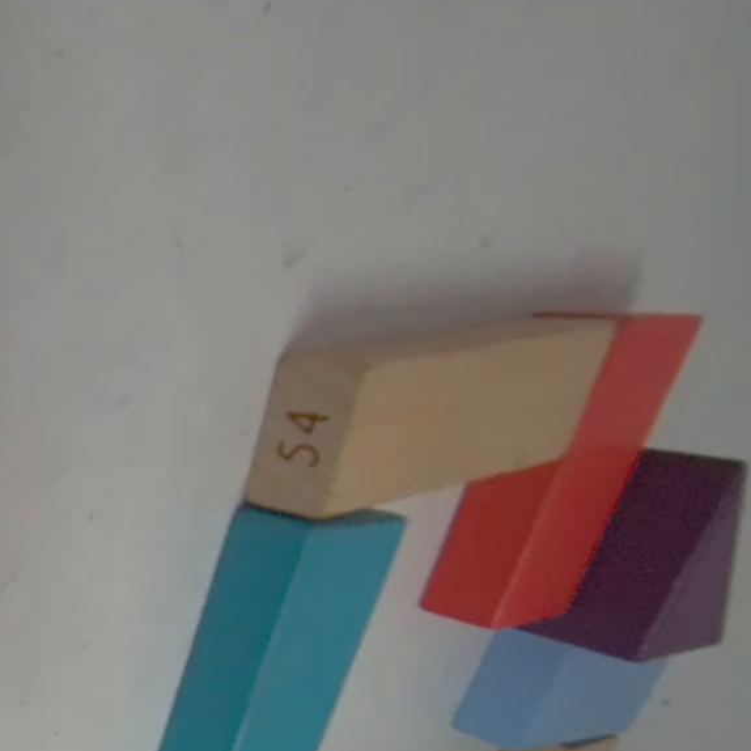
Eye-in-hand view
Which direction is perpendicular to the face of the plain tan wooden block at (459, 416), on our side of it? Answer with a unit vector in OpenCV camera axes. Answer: x=0.85, y=0.22, z=-0.47
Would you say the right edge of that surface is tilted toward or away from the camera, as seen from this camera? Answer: Away from the camera.
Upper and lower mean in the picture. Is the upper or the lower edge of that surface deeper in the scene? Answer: The lower edge.
